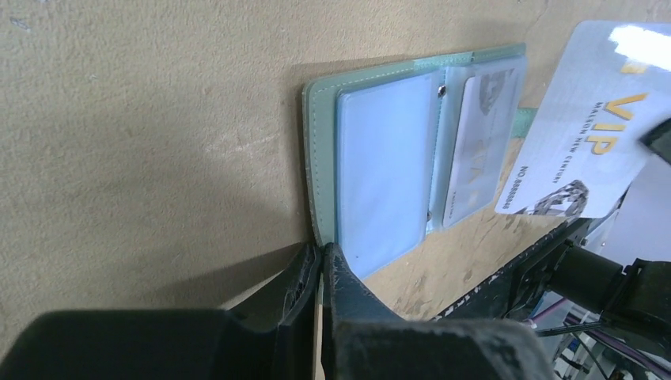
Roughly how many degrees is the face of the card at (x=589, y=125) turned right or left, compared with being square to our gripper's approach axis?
5° right.
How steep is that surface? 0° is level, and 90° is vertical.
35°.
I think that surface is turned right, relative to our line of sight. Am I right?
Yes.
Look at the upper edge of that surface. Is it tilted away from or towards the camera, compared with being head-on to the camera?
Towards the camera.
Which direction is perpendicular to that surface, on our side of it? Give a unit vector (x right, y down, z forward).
(0.07, 0.62, -0.78)
